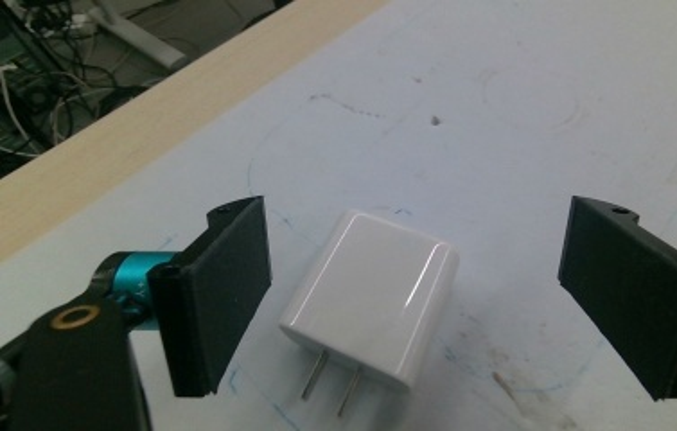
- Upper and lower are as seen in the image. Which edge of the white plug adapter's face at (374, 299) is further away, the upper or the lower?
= upper
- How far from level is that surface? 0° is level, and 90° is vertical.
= 2 deg
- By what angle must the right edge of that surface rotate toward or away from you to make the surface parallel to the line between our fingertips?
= turn it 2 deg away from me
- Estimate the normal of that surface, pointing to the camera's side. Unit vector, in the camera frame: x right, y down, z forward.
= x=-0.12, y=-0.50, z=-0.86
